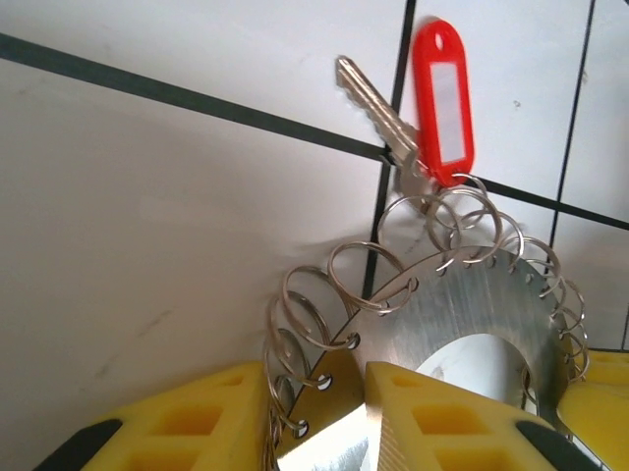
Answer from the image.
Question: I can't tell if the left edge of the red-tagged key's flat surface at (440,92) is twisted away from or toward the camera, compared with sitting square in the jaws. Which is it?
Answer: Toward.

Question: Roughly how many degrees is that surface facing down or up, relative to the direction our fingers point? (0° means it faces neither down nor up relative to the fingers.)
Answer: 18 deg up.

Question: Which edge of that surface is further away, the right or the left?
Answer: Right.

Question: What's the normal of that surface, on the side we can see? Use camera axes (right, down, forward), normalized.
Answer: (0.56, 0.11, -0.82)

